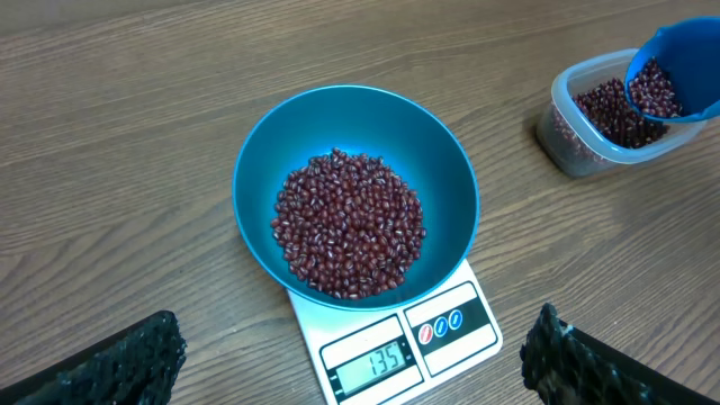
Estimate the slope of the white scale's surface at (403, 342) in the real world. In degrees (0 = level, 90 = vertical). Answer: 7 deg
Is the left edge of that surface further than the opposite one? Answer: No
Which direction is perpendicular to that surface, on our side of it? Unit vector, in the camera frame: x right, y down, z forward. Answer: x=0.18, y=-0.31, z=-0.93
